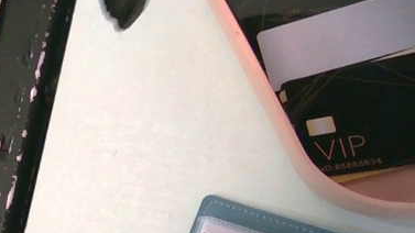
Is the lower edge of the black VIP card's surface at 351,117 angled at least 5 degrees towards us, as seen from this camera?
Yes.
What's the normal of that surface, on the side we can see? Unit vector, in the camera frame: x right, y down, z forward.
x=-0.06, y=-0.29, z=-0.95
